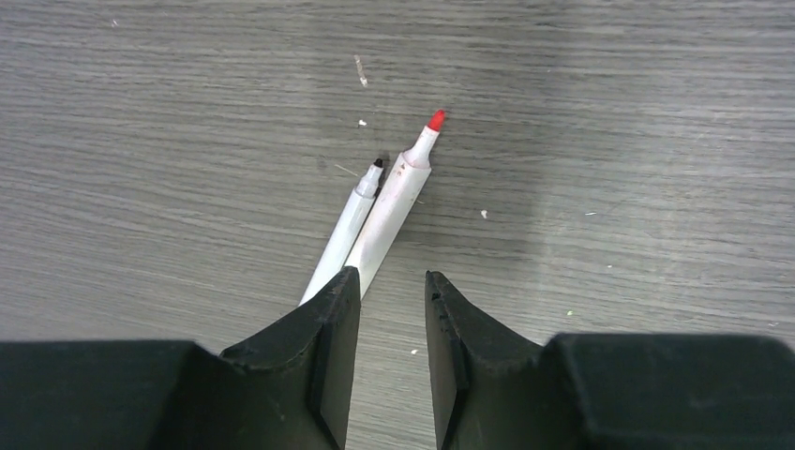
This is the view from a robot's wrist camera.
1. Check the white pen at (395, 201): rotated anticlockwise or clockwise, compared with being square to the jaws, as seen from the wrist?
clockwise
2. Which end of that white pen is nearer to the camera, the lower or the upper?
the upper end
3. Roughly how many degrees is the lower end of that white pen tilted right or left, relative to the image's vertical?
left by 28°
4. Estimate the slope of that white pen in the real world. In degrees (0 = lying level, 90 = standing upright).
1°
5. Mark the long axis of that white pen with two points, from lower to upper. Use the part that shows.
(348, 289) and (442, 111)
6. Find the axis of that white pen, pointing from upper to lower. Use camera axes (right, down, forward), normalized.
(-0.43, 0.80, 0.42)
